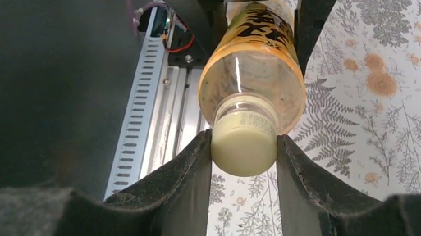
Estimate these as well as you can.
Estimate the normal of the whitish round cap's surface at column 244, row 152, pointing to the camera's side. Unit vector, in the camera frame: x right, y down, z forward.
x=-0.08, y=0.52, z=-0.85
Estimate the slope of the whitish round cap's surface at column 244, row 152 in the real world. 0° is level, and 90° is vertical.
57°
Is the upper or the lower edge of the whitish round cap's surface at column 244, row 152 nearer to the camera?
upper
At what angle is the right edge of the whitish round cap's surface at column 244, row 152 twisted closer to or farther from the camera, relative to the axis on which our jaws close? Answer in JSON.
{"direction": "farther", "degrees": 2}
